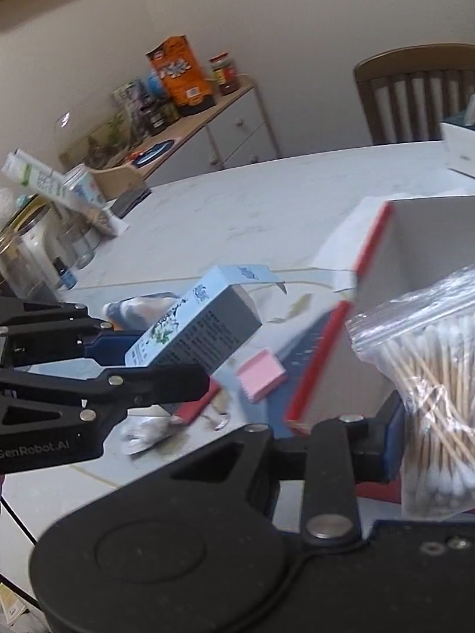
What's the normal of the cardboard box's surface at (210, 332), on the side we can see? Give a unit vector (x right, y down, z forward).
(0.32, 0.43, -0.84)
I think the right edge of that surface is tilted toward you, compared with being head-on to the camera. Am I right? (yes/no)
No.
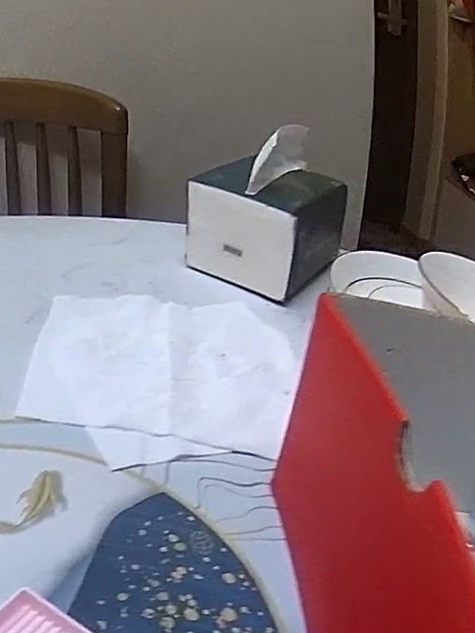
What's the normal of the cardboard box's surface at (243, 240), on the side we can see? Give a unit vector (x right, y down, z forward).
(-0.42, 0.34, -0.84)
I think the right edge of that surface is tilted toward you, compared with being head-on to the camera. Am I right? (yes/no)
Yes.
